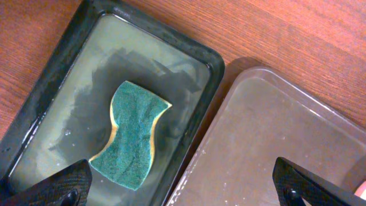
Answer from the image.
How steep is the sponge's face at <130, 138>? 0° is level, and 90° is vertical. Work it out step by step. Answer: Normal (right, down, forward): [0.17, -0.05, -0.98]
Up: [0.15, -0.05, -0.99]
Result: 1°
